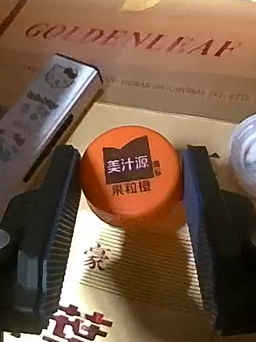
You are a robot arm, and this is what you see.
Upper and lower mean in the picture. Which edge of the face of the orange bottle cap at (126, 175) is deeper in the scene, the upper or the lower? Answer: The upper edge.
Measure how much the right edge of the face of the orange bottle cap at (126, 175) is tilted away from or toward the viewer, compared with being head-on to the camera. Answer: 8° toward the viewer.
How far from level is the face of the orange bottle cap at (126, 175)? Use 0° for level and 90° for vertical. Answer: 8°.
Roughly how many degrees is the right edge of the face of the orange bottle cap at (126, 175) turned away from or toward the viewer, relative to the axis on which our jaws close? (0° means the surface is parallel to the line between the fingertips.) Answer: 7° toward the viewer.
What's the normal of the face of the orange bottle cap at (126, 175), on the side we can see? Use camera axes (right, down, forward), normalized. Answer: (-0.12, -0.36, -0.93)
